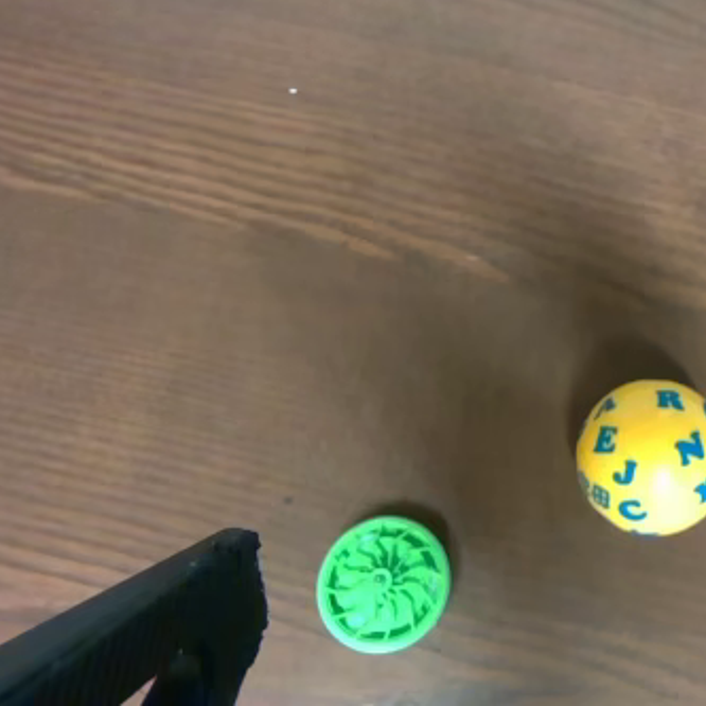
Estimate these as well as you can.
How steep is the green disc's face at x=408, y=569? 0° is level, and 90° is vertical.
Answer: 1 degree
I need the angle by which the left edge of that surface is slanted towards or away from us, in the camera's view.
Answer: away by 6 degrees
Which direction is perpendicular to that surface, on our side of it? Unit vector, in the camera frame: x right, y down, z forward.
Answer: [-0.17, -0.37, -0.91]
